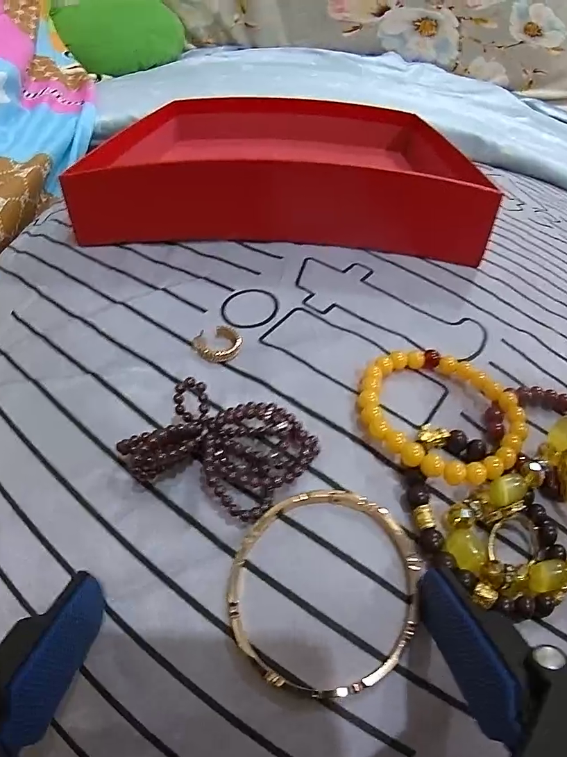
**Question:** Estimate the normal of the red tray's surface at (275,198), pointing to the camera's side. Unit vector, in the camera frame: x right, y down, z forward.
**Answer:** (0.00, 0.73, -0.69)

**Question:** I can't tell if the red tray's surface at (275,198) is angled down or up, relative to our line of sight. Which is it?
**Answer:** down

